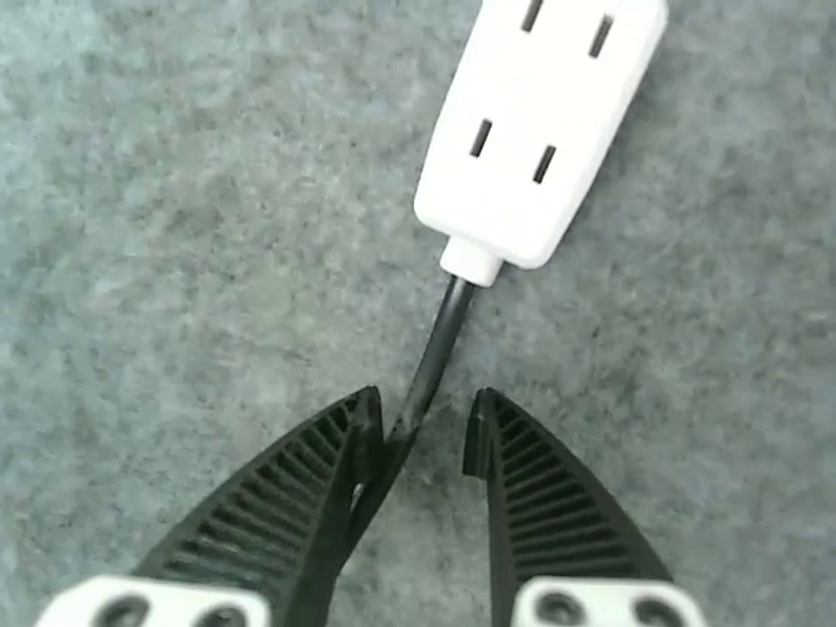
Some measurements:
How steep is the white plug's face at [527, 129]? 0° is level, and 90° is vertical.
12 degrees
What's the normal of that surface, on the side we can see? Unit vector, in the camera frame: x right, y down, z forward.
[-0.23, 0.22, -0.95]
